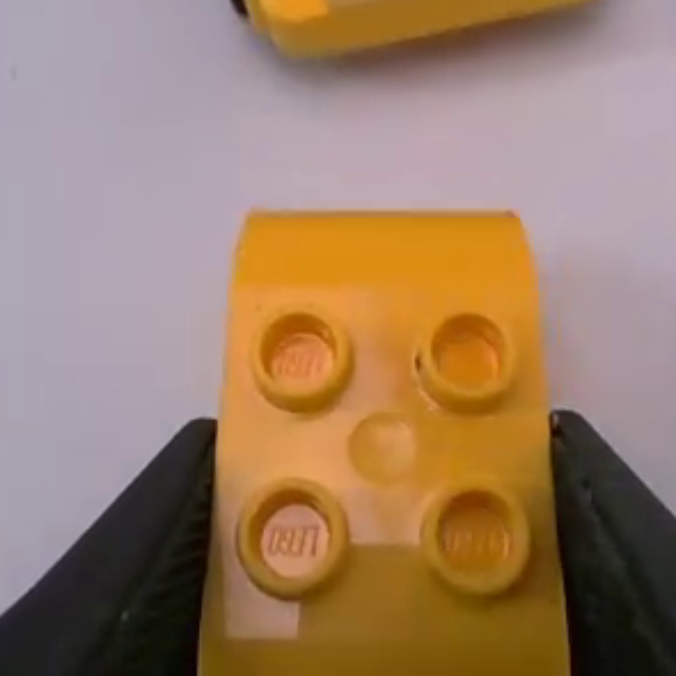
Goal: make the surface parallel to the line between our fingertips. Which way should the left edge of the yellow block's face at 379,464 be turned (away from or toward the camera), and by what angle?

0 degrees

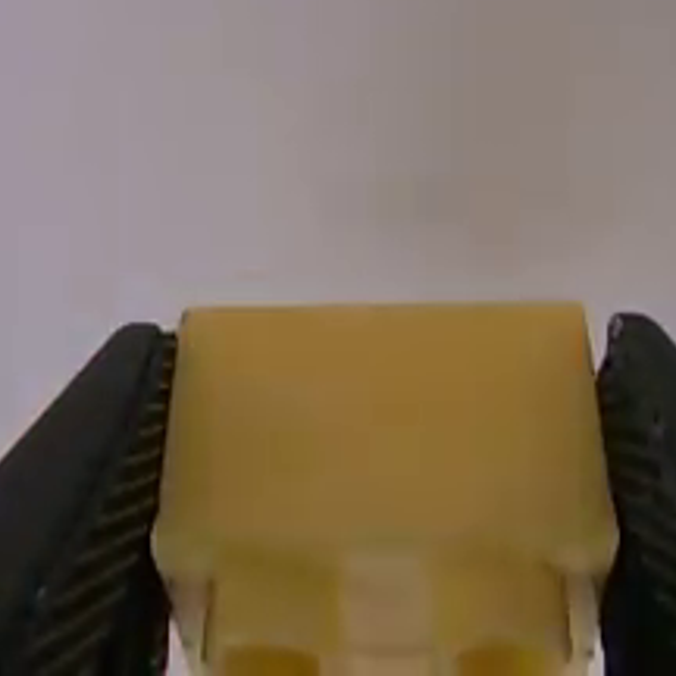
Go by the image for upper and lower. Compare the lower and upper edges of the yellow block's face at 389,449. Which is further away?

the upper edge

